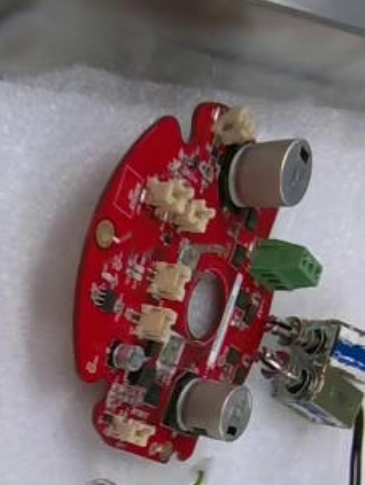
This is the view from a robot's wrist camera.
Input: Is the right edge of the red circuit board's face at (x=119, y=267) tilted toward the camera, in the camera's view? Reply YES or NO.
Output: NO
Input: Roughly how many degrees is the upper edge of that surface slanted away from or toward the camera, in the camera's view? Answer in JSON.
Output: {"direction": "toward", "degrees": 1}
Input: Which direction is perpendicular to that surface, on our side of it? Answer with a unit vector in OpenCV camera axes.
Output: (0.77, 0.00, -0.64)
